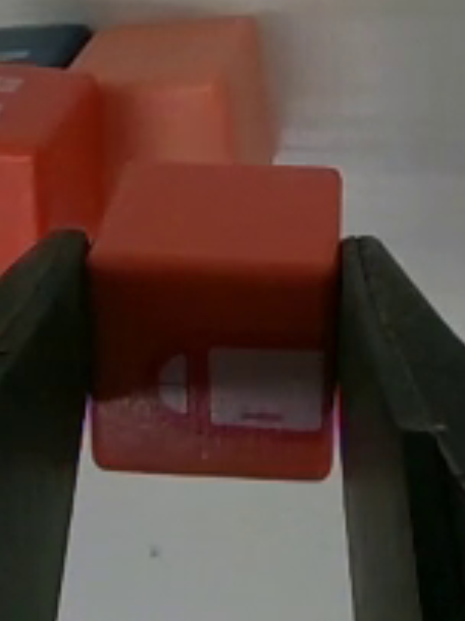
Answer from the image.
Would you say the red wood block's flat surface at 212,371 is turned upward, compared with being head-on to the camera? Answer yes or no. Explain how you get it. Normal (right, down, forward): (-0.11, 0.50, -0.86)
Result: no
